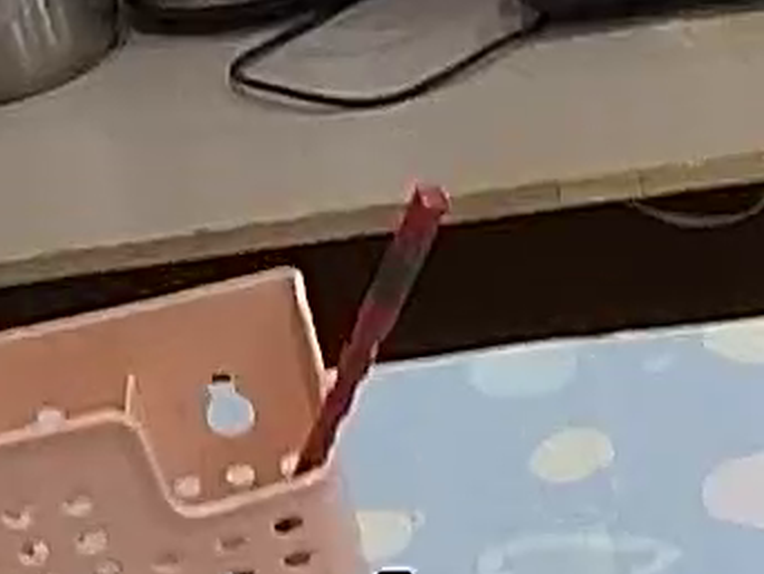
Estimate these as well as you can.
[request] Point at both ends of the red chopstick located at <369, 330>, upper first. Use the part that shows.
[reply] <436, 185> and <302, 475>
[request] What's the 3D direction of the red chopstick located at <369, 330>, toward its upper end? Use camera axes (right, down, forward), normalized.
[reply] [0.30, -0.66, -0.69]
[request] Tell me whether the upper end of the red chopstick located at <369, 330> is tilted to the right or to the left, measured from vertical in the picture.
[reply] right
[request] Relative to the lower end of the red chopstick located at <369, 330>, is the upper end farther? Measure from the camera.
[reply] no
